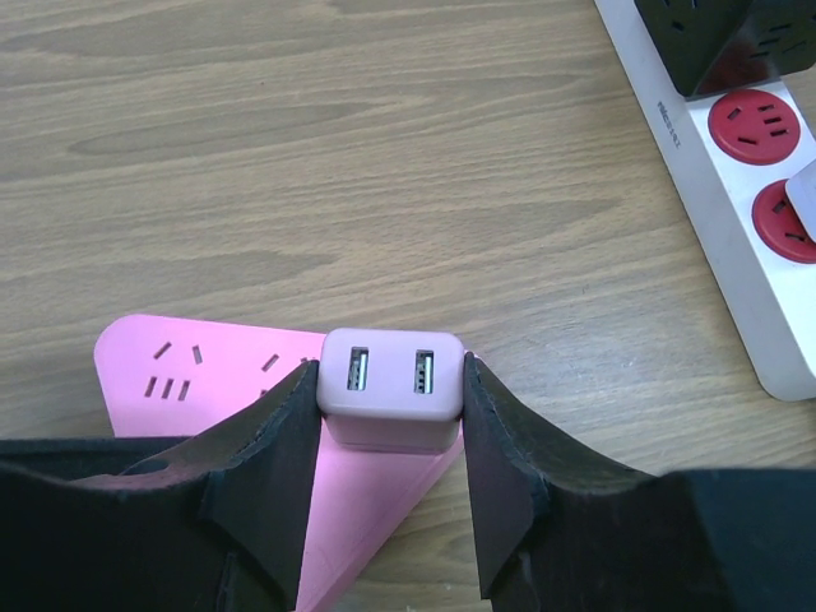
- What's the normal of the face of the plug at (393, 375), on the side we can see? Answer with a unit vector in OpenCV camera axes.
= x=0.01, y=-0.38, z=-0.92
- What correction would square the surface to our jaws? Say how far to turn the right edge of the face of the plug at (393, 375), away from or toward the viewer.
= Turn it 2° toward the viewer.
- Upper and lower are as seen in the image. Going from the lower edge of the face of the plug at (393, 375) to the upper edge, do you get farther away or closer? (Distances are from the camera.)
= Farther away.
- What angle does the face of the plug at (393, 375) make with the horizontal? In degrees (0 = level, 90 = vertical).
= 7°.
